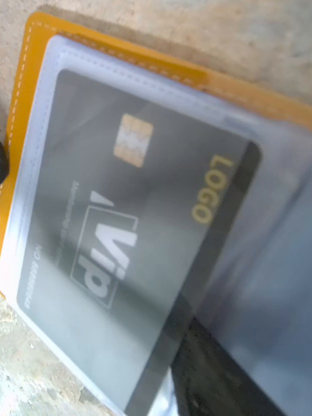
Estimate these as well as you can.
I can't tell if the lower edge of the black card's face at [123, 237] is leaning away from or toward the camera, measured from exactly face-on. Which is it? away from the camera
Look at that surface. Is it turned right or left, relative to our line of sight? left
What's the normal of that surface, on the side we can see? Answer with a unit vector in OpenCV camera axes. [-0.40, 0.33, -0.86]
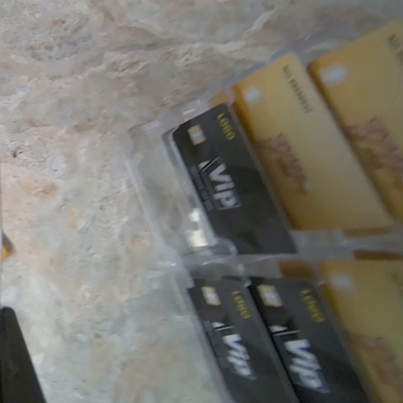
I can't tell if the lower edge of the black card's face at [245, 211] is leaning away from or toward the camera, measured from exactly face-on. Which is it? away from the camera
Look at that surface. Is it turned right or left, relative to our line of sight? left
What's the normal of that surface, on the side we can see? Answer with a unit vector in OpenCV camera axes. [-0.30, 0.47, -0.83]
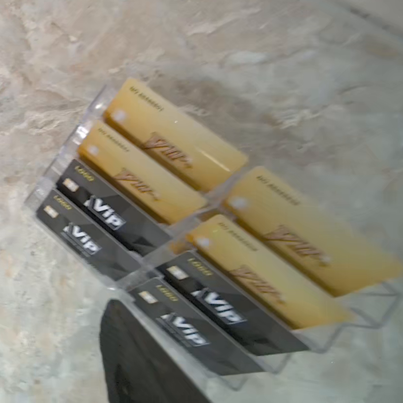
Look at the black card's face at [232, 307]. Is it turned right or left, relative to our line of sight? left
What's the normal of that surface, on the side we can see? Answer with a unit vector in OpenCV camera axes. [-0.26, 0.61, -0.75]
